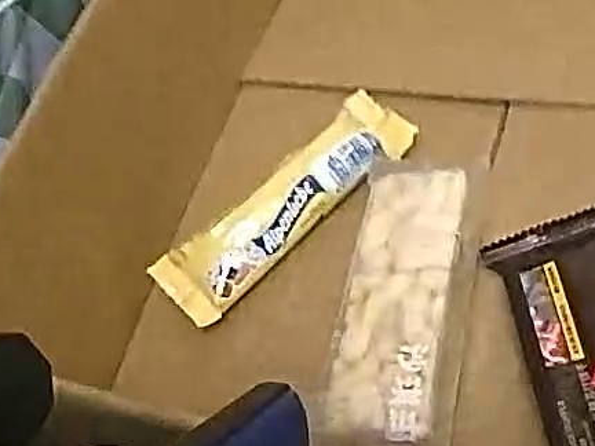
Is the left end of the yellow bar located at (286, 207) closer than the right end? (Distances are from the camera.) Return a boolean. true
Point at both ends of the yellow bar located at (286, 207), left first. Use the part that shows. (174, 307) and (400, 108)
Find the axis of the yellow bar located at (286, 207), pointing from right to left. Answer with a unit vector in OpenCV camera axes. x=-0.74, y=0.65, z=-0.16
